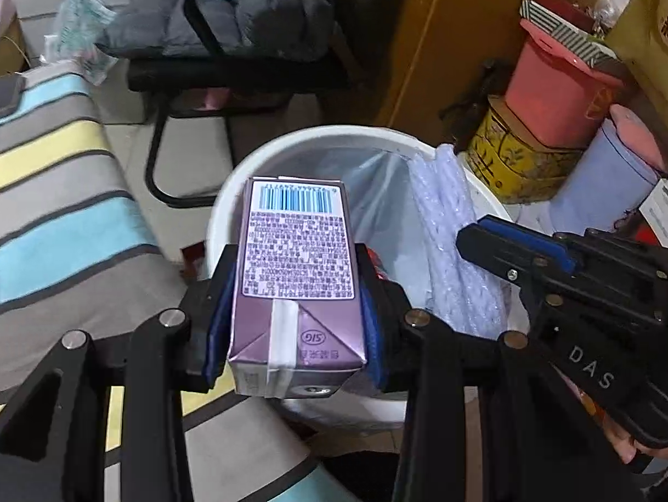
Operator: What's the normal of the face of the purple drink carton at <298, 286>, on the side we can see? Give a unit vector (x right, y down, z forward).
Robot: (0.16, -0.56, -0.82)
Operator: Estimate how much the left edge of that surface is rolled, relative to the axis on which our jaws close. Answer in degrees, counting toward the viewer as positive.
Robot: 3
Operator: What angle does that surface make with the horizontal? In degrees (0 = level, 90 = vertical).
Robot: 6°
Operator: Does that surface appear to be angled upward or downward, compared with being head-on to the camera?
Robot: Upward
